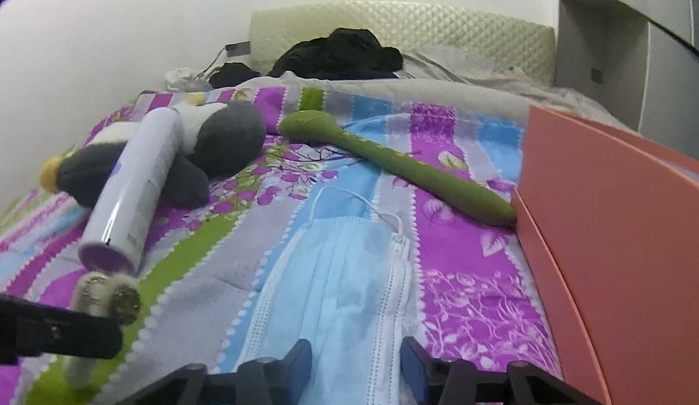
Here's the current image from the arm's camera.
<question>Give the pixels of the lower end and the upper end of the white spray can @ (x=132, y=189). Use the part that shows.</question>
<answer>(x=102, y=274) and (x=173, y=108)</answer>
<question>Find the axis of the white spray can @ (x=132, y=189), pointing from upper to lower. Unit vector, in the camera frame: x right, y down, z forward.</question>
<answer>(0.11, 0.72, -0.68)</answer>
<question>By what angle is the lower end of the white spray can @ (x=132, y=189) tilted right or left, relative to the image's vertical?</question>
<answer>23 degrees left</answer>
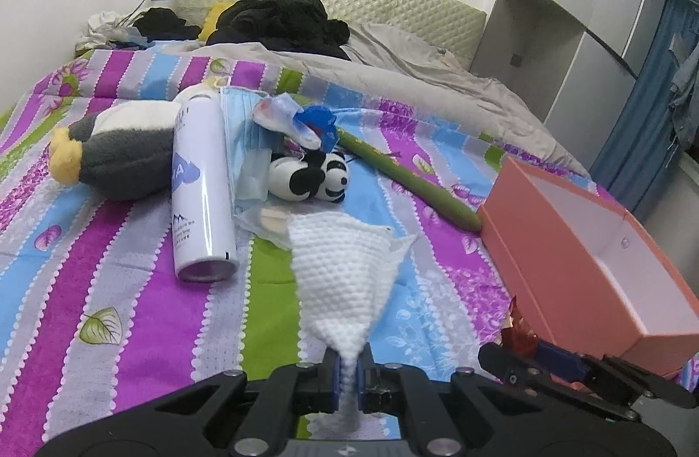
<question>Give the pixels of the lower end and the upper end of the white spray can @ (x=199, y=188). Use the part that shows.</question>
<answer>(x=206, y=282) and (x=201, y=94)</answer>
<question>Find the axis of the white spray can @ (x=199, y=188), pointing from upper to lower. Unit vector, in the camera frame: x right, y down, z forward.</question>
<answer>(0.25, 0.87, -0.42)</answer>
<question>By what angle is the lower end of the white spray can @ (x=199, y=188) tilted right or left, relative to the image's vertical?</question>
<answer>1 degree right</answer>
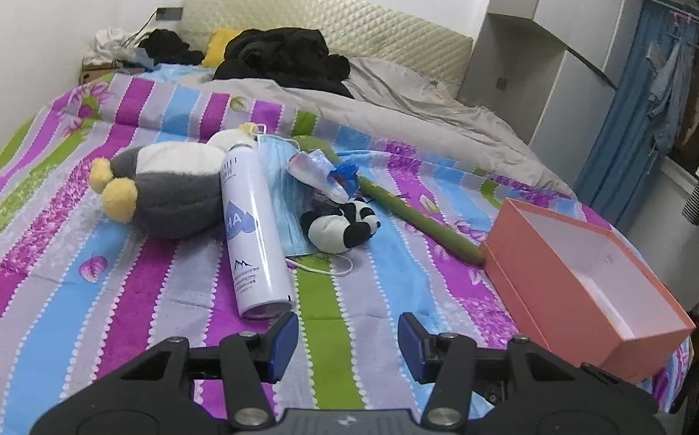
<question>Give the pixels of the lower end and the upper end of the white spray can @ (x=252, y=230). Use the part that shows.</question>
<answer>(x=271, y=318) and (x=238, y=142)</answer>
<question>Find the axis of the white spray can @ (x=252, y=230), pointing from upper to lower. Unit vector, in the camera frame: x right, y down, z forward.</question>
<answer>(0.30, 0.83, -0.47)</answer>
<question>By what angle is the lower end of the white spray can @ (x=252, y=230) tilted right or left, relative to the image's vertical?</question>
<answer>11 degrees right</answer>
